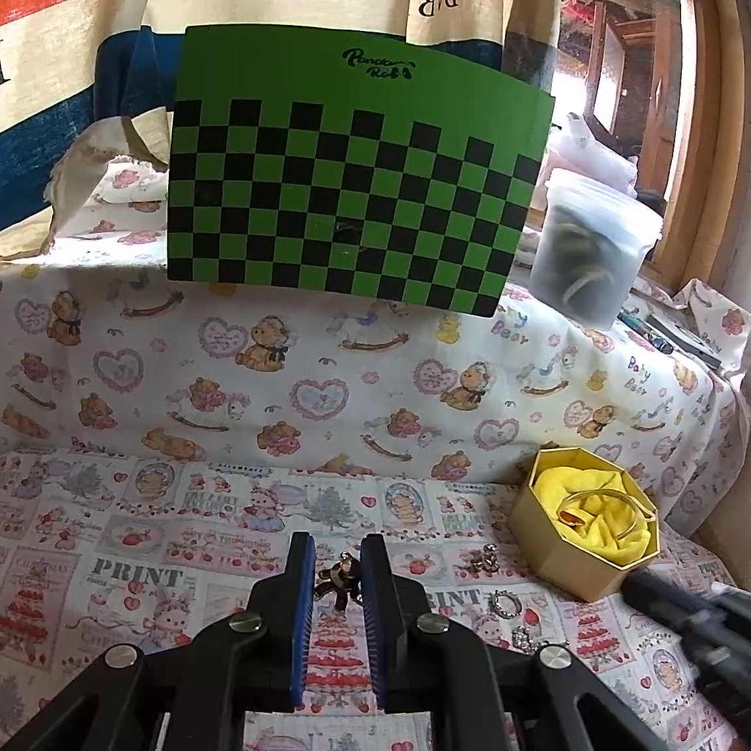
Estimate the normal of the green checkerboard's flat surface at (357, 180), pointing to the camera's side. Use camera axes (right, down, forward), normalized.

[0.14, 0.55, -0.82]

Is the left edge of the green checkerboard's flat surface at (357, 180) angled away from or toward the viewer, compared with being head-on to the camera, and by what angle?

toward by 6°

